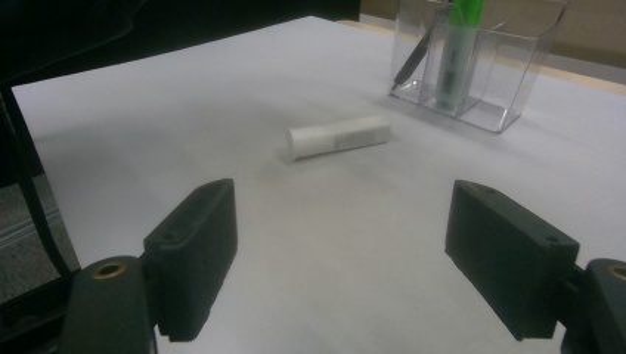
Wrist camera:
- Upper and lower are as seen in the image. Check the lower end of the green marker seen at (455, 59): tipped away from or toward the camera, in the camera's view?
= Away from the camera.
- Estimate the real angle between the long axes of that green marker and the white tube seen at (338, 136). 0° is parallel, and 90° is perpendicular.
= 85 deg.
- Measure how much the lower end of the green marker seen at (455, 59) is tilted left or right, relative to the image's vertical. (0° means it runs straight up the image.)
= Left by 12 deg.
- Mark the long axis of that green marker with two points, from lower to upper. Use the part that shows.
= (444, 111) and (468, 0)
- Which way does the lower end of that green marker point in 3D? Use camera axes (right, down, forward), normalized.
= [0.06, 0.78, 0.62]
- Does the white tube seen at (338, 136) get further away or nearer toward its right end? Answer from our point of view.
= Further away.
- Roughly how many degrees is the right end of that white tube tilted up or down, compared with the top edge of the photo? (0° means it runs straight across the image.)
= Up by 10 deg.
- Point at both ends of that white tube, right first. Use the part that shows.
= (389, 127) and (288, 144)
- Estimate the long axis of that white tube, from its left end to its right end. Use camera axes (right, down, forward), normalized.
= [0.94, -0.19, 0.28]
